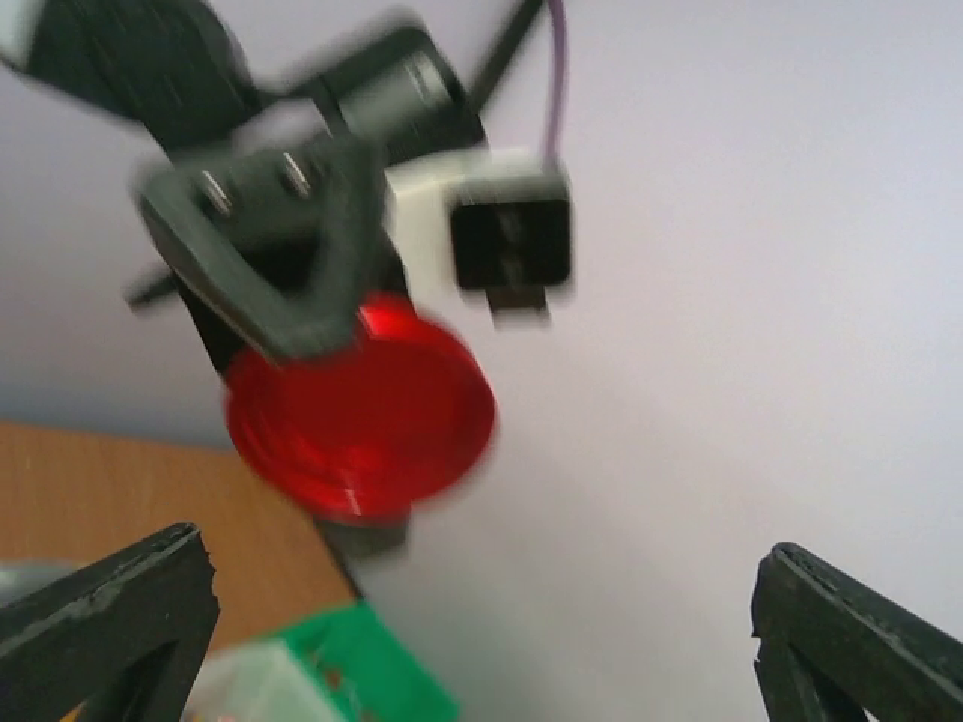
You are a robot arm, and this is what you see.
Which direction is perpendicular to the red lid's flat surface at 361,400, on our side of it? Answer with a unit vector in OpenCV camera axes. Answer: [0.09, 0.57, -0.82]
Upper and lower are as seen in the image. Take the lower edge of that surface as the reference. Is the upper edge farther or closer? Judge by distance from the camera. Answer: Closer
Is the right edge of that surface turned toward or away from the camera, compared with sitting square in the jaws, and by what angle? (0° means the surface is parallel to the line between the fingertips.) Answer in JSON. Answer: {"direction": "away", "degrees": 6}
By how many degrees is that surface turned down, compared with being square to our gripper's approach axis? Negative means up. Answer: 9
